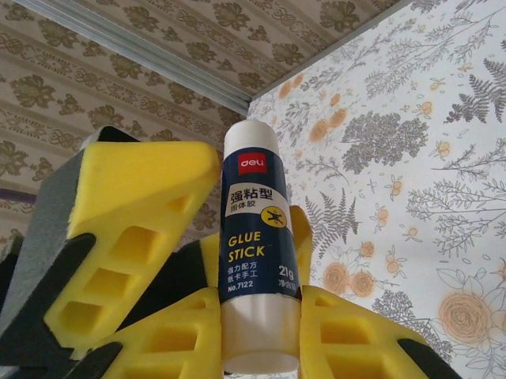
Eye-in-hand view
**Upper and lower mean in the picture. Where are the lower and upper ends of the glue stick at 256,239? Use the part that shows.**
263,373 and 250,120

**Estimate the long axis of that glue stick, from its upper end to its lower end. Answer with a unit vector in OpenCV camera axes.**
(0.04, 0.76, -0.65)

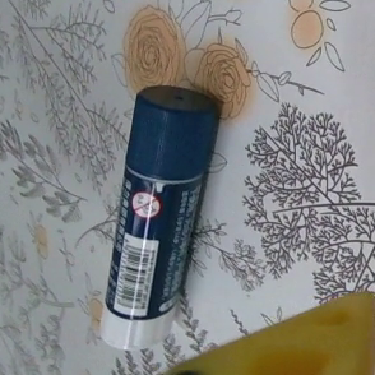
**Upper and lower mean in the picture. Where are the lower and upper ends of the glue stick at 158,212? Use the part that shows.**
129,349 and 184,89

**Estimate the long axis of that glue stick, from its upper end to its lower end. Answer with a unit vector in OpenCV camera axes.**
(-0.17, 0.87, 0.46)

